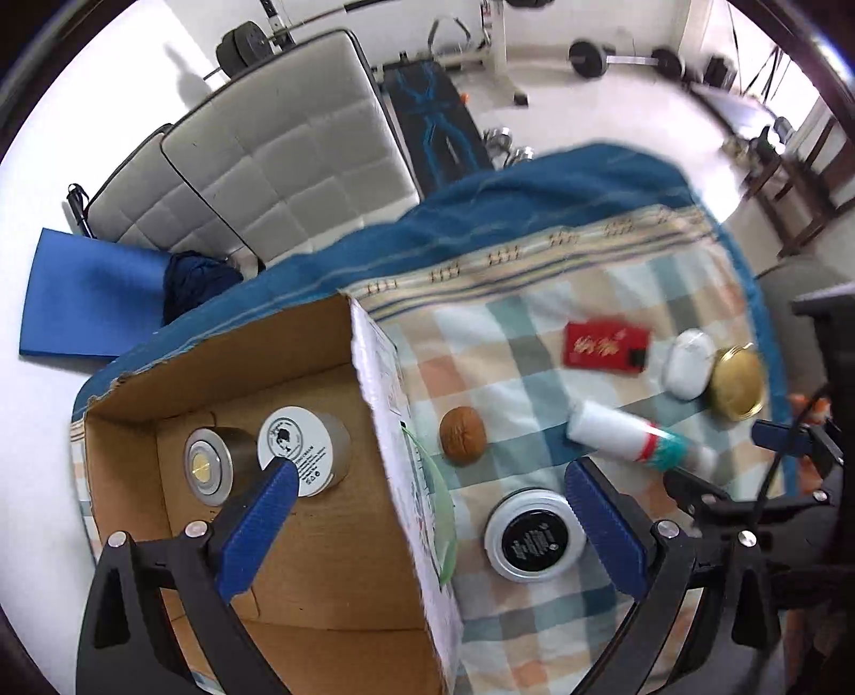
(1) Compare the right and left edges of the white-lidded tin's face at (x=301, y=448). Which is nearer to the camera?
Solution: The right edge
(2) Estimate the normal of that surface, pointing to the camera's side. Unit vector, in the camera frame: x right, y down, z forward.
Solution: [-0.08, -0.24, -0.97]
